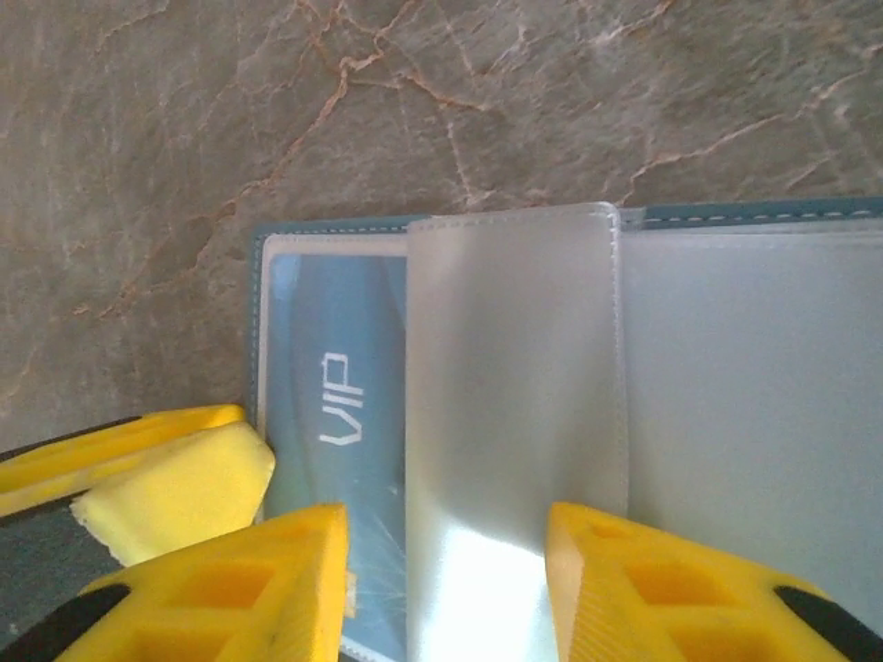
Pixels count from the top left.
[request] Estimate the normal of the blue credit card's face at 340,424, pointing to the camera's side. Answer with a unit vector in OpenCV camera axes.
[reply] [-0.56, 0.03, -0.83]
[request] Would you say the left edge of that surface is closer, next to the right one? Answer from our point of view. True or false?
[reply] False
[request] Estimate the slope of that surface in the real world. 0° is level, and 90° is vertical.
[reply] 1 degree
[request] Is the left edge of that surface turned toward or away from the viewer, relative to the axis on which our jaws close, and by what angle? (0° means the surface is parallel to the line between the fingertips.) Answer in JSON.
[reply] {"direction": "away", "degrees": 33}
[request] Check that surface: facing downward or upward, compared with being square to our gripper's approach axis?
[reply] Up
